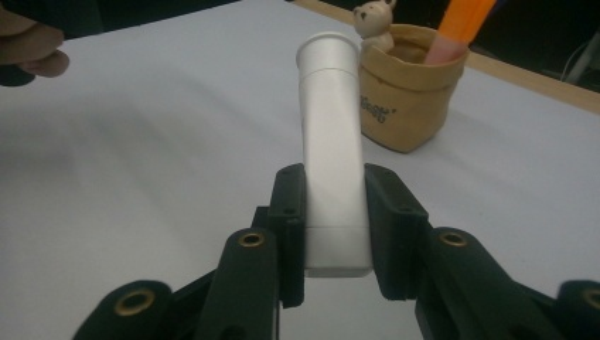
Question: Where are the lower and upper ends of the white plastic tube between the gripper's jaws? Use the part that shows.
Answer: (x=335, y=276) and (x=328, y=32)

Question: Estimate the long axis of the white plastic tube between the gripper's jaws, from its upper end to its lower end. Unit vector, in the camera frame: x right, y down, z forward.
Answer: (-0.02, 0.91, -0.41)

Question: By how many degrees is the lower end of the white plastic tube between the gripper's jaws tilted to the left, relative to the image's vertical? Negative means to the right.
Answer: -2

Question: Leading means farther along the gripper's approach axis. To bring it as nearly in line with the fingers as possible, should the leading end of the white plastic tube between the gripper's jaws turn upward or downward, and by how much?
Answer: Turn it 48° downward.

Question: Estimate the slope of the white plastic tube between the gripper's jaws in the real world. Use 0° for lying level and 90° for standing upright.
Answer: 22°.

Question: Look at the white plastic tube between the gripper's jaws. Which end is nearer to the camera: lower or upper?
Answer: The lower end.

